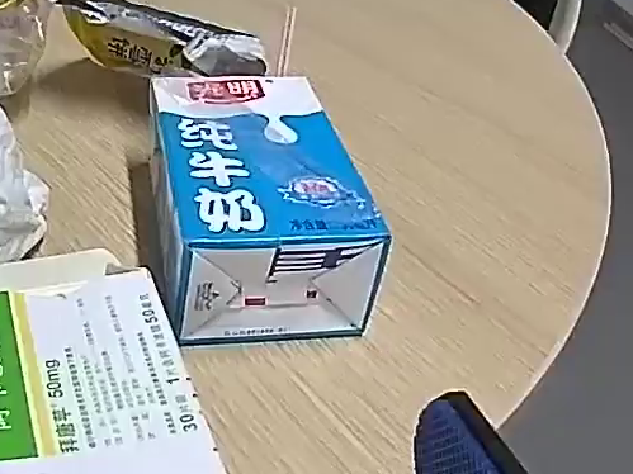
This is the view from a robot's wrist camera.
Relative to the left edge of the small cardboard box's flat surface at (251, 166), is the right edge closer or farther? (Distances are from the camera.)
Farther.
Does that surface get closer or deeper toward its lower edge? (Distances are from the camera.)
Closer.
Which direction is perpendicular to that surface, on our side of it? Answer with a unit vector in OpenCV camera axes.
(0.16, -0.80, -0.58)
